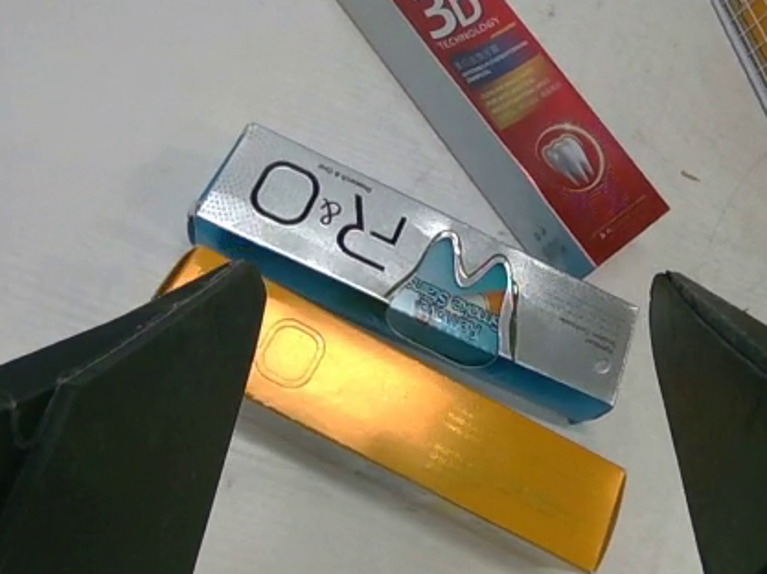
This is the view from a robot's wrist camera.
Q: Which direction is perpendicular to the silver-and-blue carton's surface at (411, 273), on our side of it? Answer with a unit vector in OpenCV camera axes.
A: [0.19, -0.24, -0.95]
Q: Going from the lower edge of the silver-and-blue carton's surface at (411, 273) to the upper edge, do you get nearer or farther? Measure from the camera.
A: farther
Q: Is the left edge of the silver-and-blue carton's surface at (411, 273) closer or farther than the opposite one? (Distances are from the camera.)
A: closer
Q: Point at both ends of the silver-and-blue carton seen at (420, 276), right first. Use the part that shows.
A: (624, 378) and (214, 172)
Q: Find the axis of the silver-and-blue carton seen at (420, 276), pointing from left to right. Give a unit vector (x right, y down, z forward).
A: [0.89, 0.45, 0.07]
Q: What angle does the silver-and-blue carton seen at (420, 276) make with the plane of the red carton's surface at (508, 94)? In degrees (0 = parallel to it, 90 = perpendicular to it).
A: 1°
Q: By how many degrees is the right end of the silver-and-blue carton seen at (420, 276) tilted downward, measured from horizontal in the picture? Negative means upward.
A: 27
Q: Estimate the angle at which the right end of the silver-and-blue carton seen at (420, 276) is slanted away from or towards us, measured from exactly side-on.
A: away by 7°
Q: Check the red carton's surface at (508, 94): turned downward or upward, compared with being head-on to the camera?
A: up
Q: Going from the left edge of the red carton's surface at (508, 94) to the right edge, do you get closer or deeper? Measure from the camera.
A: deeper
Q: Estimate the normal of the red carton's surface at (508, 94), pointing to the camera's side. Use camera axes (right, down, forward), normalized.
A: [0.20, -0.27, -0.94]
